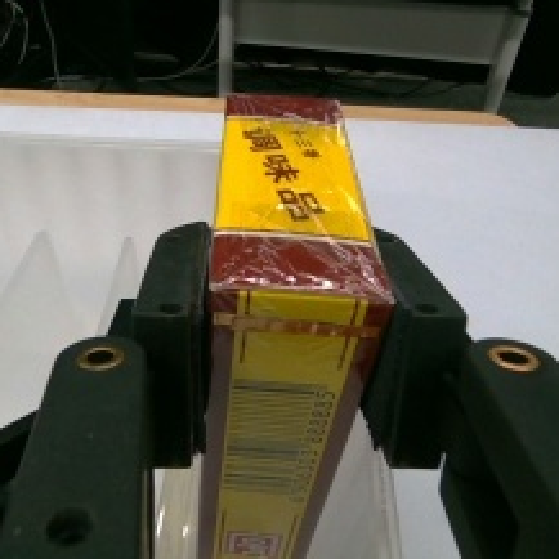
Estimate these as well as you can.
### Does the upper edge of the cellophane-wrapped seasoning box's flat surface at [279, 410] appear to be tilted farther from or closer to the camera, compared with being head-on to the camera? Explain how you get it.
Normal (right, down, forward): [0.04, 0.61, -0.79]
Result: closer to the camera

